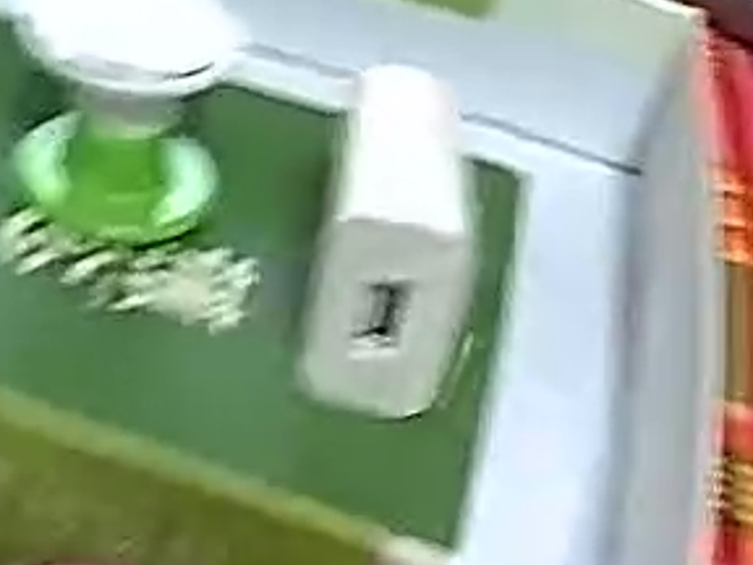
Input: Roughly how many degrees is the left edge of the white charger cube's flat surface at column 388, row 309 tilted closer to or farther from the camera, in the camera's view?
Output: Farther by 2 degrees
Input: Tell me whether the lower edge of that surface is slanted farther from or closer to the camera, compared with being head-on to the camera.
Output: Farther
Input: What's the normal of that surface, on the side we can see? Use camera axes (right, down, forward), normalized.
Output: x=-0.04, y=0.58, z=-0.81
